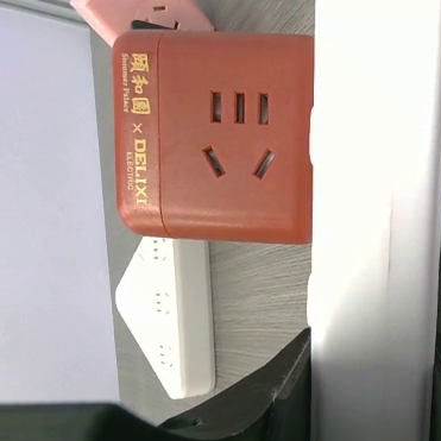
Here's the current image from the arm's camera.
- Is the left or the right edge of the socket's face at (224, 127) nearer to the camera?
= The right edge
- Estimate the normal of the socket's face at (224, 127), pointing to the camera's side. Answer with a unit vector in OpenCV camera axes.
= [-0.34, 0.01, -0.94]
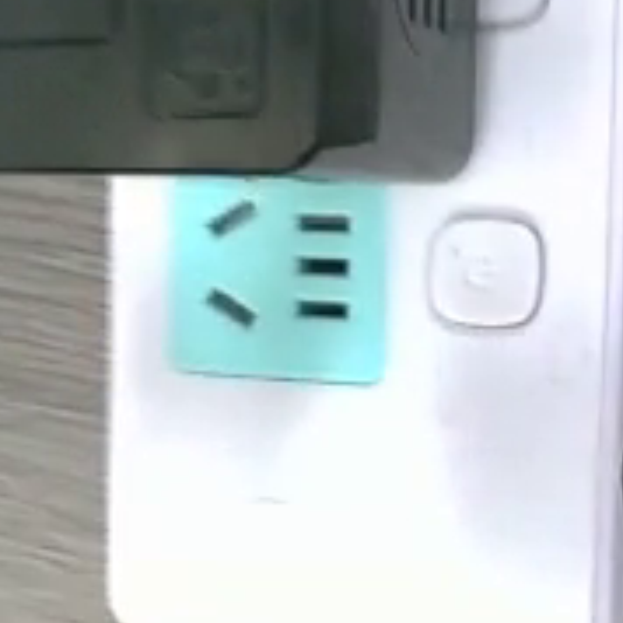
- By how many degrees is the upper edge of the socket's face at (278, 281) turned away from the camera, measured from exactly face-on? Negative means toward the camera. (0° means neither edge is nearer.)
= -5
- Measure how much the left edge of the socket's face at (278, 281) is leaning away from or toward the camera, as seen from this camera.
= Away from the camera by 21 degrees
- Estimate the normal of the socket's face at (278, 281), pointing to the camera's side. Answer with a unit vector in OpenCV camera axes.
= [-0.33, 0.10, -0.94]
